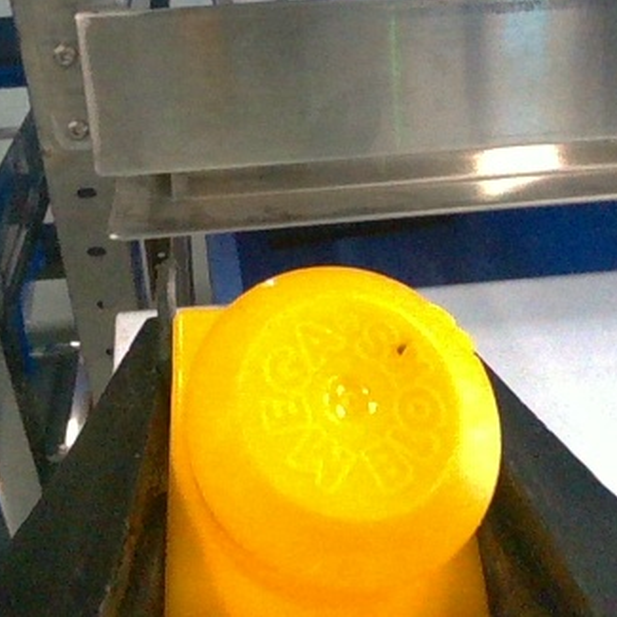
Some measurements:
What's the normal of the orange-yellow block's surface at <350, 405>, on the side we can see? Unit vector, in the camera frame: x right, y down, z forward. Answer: (0.09, -0.45, -0.89)
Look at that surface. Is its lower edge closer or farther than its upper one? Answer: Closer
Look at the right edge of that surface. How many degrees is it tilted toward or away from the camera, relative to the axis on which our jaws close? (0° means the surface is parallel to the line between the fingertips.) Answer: 1° away from the camera
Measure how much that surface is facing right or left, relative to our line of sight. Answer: 8° right
